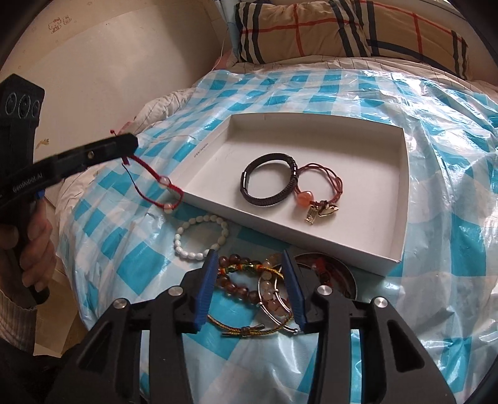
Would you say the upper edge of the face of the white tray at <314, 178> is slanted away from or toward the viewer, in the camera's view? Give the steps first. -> Normal (right, down, forward): (-0.33, -0.59, -0.74)
Result: away from the viewer
